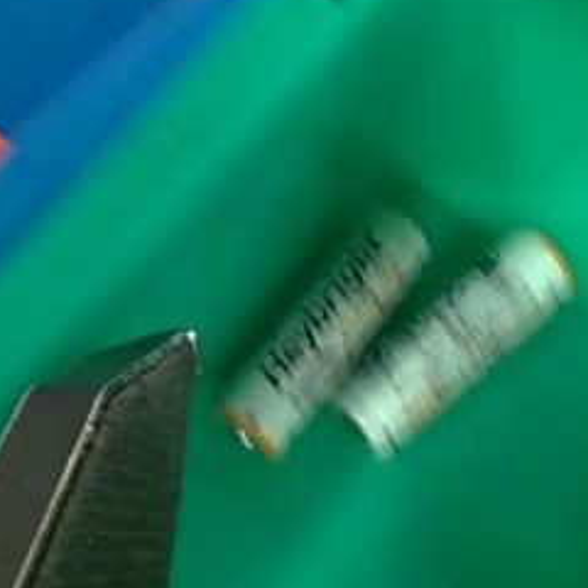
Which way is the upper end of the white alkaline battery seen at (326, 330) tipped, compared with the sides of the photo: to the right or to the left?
to the right
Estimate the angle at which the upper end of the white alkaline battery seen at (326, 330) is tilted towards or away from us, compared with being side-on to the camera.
13° away from us
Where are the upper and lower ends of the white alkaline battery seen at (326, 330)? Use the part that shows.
(411, 221) and (241, 440)
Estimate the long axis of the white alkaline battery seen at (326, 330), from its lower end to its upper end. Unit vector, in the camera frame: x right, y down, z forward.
x=0.60, y=-0.76, z=0.24
